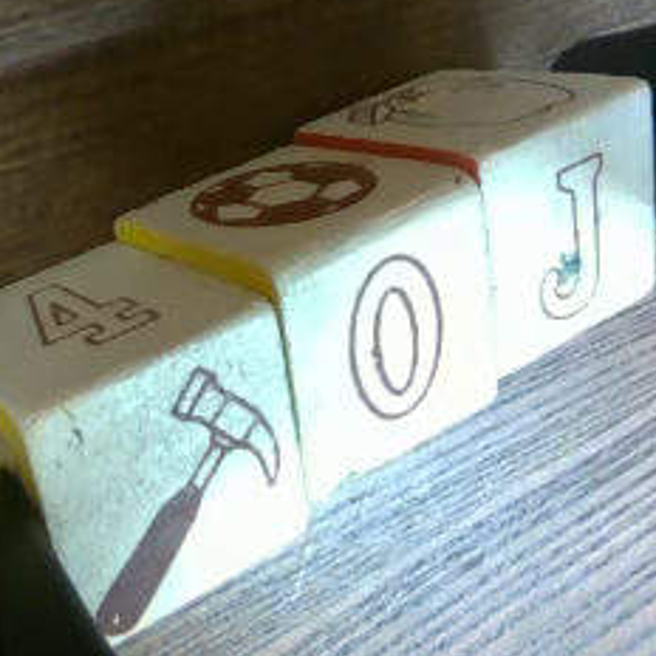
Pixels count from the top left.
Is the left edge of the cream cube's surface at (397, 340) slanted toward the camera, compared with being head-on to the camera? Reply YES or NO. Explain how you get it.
Normal (right, down, forward): (0.70, 0.22, -0.68)
Result: YES
